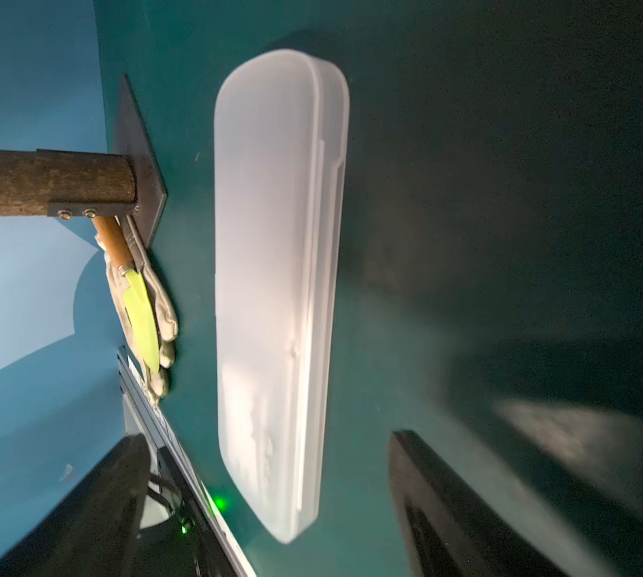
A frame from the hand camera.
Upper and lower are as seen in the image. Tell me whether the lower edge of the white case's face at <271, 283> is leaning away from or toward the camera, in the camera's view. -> away from the camera
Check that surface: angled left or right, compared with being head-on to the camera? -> left
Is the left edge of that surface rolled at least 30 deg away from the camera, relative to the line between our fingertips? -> yes
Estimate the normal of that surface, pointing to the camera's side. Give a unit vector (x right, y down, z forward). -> x=-0.68, y=0.15, z=-0.72
